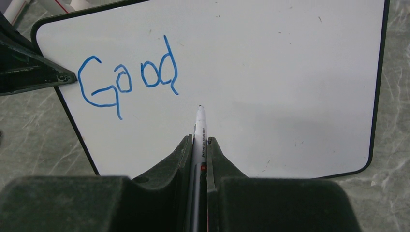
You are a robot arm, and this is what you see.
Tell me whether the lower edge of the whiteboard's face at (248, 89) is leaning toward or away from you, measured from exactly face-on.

away

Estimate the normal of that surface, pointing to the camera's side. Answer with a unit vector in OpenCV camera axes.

x=-0.02, y=0.28, z=-0.96

